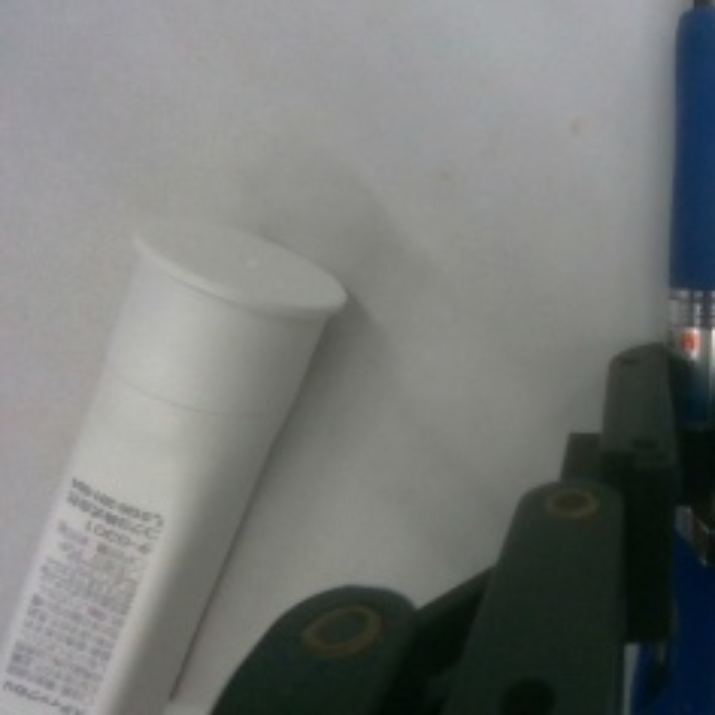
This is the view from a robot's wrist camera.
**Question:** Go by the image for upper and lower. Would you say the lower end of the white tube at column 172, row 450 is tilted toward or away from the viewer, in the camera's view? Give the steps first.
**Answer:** Ends: lower column 69, row 713; upper column 253, row 237
Axis, upper to lower (right, down, forward): x=-0.35, y=0.85, z=0.41
Result: Away from the viewer.

